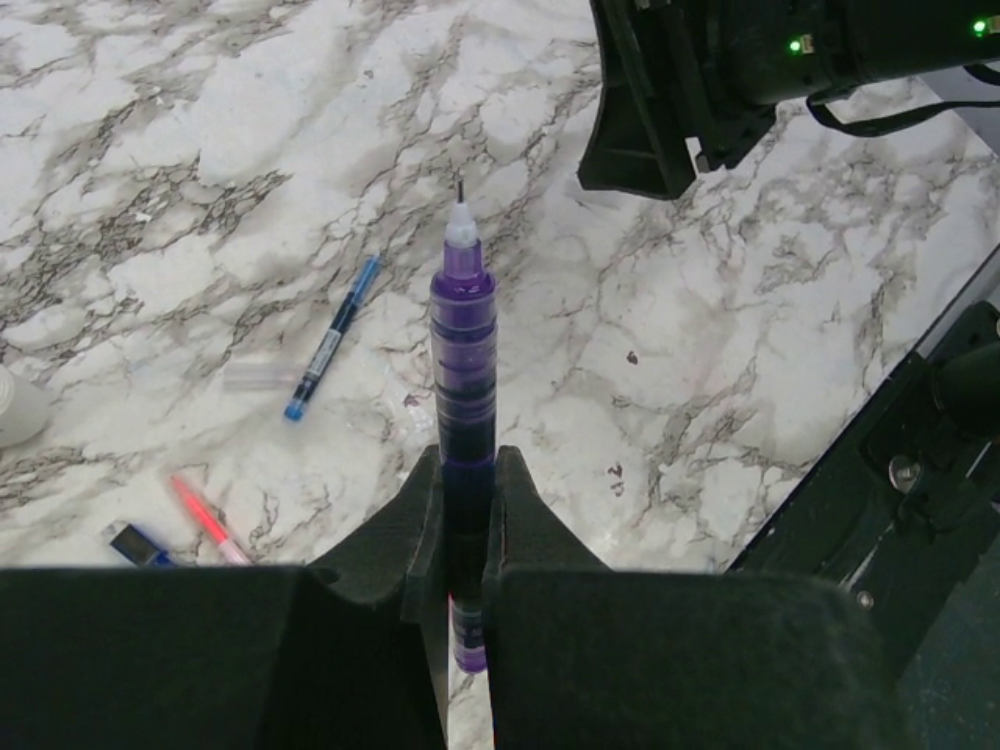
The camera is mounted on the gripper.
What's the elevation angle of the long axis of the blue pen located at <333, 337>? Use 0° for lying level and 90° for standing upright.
1°.
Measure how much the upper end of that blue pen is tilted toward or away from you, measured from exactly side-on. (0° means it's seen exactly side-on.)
Away from me by 20°.
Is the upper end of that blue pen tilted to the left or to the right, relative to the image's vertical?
To the right.
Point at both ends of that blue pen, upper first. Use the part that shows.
<376, 257> and <289, 419>
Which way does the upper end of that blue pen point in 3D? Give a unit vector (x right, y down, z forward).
(0.35, -0.85, 0.39)
